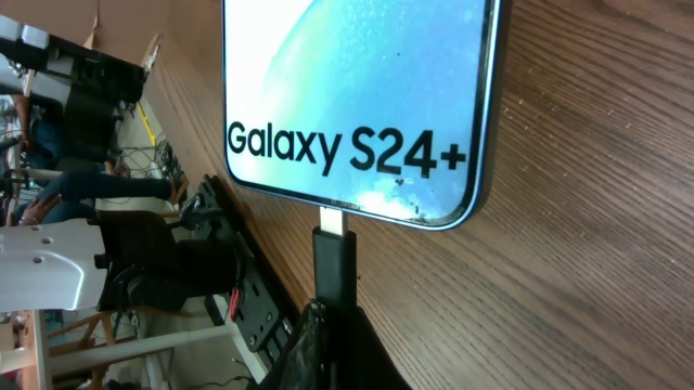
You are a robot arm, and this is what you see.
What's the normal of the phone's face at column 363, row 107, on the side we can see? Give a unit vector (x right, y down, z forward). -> [-0.59, 0.09, -0.80]
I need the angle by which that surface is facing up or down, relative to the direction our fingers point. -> 18° up
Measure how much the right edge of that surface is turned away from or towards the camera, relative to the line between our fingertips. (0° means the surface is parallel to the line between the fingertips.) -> 36° towards
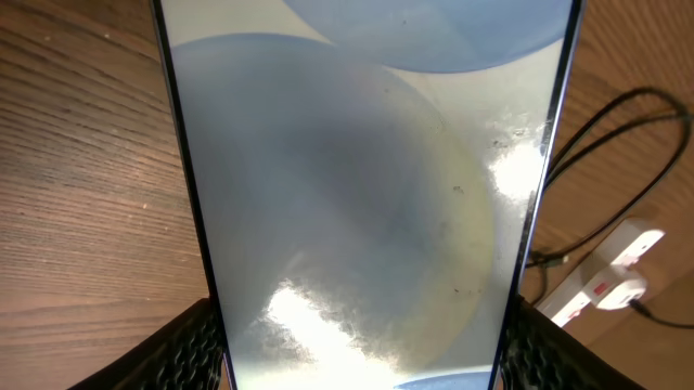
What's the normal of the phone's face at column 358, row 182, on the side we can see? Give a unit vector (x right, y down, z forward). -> [-0.06, 0.39, -0.92]
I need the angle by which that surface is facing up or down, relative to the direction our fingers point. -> 3° up
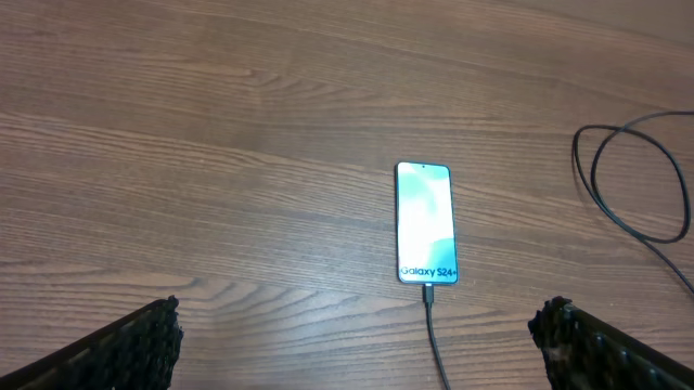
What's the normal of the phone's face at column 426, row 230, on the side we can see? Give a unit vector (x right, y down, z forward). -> [0.15, -0.34, -0.93]
